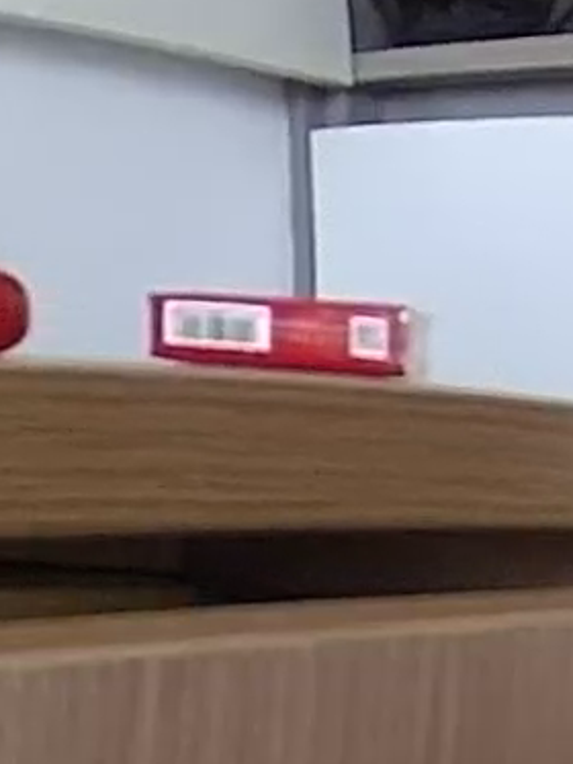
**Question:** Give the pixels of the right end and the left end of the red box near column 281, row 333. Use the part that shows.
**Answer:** column 412, row 345 and column 150, row 324

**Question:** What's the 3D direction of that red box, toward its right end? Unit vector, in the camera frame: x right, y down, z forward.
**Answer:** [0.97, 0.06, -0.25]

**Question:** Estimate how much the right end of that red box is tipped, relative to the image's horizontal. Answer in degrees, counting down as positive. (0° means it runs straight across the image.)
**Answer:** 5

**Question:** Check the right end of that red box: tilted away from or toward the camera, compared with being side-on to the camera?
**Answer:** Toward

